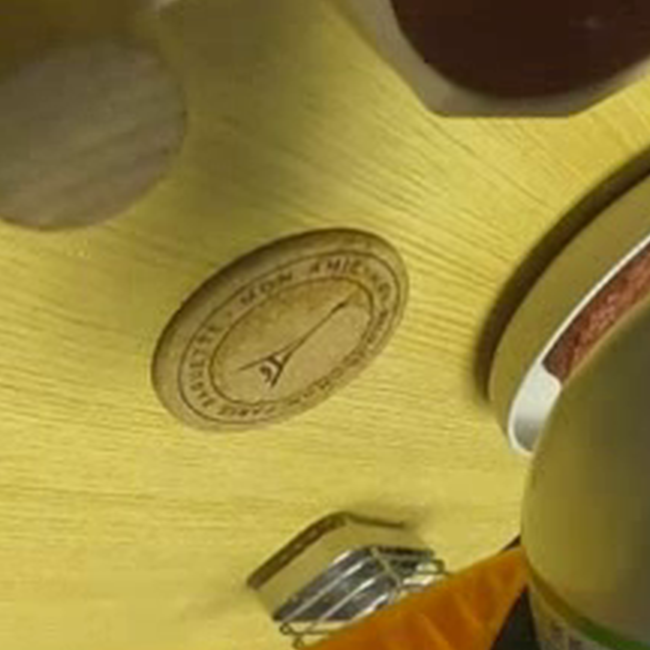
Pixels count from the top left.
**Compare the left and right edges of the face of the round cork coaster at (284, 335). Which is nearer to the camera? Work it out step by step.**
Normal (right, down, forward): (0.55, 0.61, -0.57)
Result: the left edge

